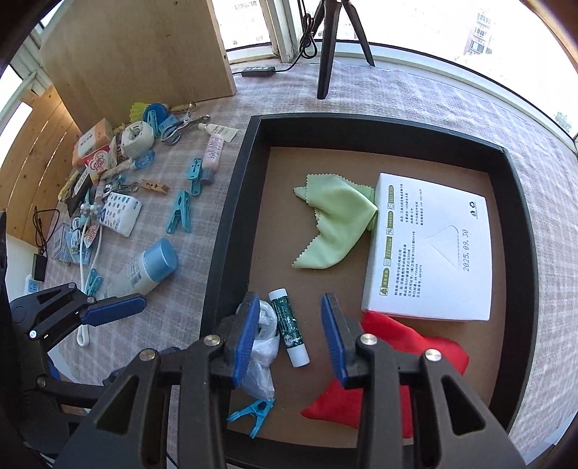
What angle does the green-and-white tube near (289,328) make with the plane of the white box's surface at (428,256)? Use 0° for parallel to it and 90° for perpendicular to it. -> 1 degree.
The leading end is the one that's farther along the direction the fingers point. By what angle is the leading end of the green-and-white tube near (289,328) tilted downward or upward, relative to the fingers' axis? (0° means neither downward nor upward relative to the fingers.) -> Upward by 55 degrees.
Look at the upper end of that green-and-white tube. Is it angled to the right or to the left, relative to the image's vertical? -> To the left.
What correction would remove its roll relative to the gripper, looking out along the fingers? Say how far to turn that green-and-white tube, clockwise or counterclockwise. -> Turn it clockwise by 21 degrees.
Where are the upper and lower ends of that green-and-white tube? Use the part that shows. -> (277,289) and (302,366)
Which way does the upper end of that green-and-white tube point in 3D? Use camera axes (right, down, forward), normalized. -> x=-0.30, y=-0.89, z=0.35
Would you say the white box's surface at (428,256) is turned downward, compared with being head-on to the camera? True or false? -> False.
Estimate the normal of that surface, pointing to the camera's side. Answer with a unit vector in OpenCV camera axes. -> x=-0.17, y=-0.32, z=-0.93
